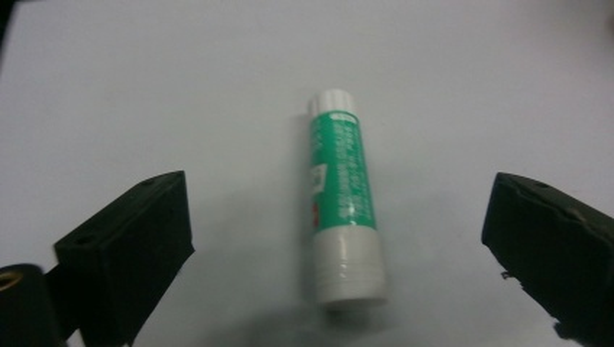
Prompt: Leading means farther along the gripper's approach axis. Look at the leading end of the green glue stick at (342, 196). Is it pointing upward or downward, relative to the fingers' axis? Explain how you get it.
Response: Ends: upper (328, 90); lower (357, 307)
Axis, lower to upper (right, down, forward): [-0.06, -0.85, 0.52]
Fingers: [0.00, -0.30, 0.95]
Result: Upward.

